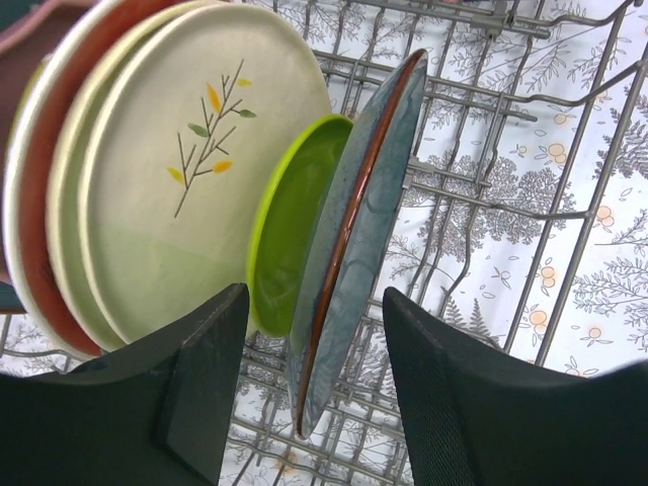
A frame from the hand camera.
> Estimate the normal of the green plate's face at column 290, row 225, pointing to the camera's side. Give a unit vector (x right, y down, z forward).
(0.87, 0.27, -0.41)
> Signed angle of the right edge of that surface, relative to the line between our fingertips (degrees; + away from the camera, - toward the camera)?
60
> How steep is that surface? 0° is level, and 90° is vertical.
74 degrees
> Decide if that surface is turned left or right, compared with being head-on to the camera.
right
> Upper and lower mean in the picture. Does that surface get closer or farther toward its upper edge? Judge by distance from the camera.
closer
